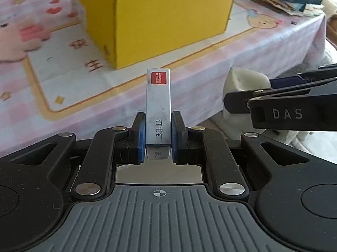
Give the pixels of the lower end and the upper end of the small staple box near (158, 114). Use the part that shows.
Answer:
(157, 160) and (160, 68)
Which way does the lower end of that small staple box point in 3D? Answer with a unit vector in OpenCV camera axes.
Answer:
(0.00, 0.88, -0.48)
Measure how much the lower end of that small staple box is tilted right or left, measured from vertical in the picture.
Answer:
left by 2 degrees
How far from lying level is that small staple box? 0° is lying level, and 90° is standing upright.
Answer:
7 degrees
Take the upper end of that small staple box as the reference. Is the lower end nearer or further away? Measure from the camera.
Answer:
nearer
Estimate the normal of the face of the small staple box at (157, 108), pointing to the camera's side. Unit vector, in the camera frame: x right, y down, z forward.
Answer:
(0.07, -0.49, -0.87)
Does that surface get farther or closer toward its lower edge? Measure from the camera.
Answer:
closer
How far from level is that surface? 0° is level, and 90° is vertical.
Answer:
7 degrees
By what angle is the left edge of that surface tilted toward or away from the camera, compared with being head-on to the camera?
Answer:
toward by 3 degrees
